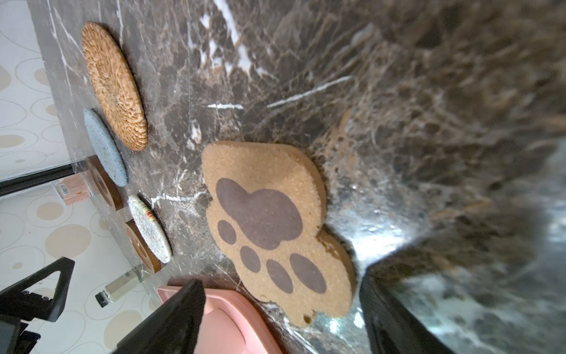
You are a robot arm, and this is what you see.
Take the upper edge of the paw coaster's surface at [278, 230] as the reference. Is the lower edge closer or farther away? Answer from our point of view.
farther away
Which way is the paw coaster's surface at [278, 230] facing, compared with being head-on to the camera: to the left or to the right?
left
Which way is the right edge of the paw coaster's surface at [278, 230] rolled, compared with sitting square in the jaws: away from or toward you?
toward
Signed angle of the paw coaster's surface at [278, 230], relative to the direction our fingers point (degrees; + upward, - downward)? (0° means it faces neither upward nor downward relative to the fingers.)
-1
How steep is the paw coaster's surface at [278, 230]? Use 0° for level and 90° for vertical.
1°
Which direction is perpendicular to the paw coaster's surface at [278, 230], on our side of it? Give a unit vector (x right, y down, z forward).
(-0.59, 0.37, -0.72)
